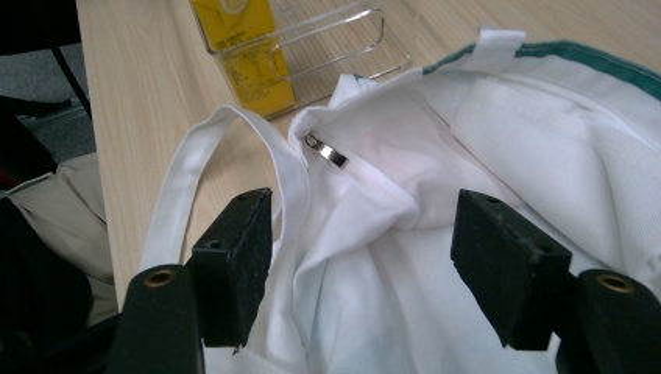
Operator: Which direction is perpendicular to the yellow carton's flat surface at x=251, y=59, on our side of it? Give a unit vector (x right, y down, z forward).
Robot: x=0.41, y=0.78, z=-0.48
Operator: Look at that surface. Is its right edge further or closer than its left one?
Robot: further
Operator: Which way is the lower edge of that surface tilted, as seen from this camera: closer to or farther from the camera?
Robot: farther
